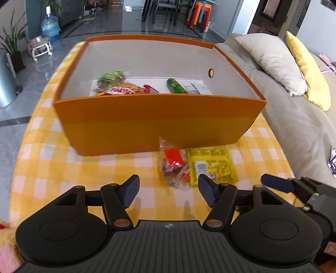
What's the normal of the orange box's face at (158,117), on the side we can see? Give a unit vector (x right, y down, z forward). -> (0.20, 0.80, -0.57)
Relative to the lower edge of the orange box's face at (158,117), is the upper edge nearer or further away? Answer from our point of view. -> nearer
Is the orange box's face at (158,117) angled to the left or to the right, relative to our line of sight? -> to the right
